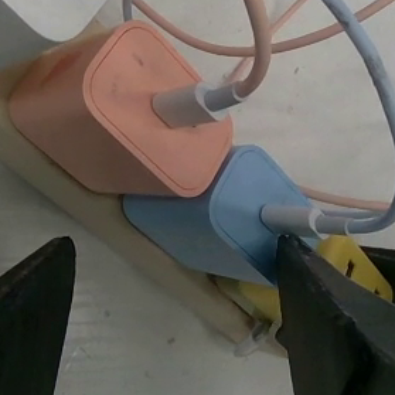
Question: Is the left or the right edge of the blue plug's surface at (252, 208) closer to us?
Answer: the left edge

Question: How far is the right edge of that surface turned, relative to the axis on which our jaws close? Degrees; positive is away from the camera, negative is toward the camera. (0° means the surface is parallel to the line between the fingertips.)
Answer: 32

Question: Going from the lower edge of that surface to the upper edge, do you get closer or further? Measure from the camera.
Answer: closer

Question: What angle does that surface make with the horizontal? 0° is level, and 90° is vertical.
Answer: 5 degrees

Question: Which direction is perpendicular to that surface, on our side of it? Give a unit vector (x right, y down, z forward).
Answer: [0.53, 0.11, -0.84]

